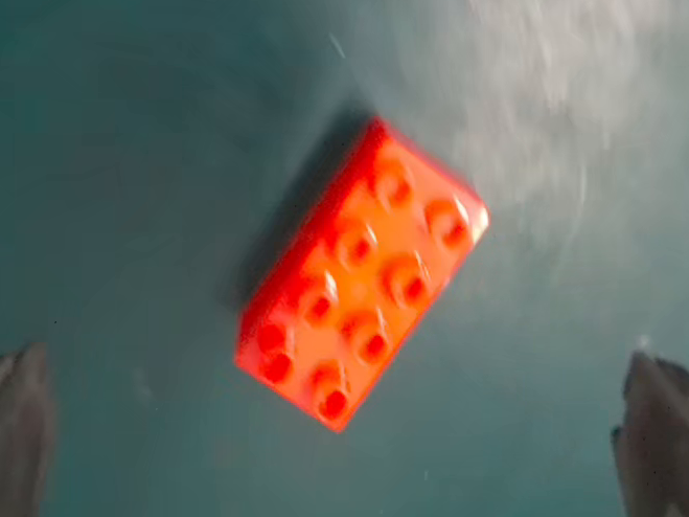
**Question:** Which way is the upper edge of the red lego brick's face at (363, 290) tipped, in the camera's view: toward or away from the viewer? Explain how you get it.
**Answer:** Normal (right, down, forward): x=0.08, y=0.39, z=-0.92
Result: toward the viewer

